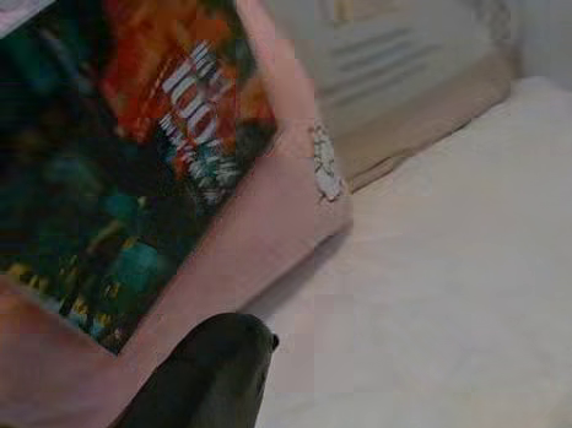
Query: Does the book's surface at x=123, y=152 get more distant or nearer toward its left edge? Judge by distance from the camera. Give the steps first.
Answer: Normal (right, down, forward): x=0.78, y=0.04, z=-0.62
Result: nearer
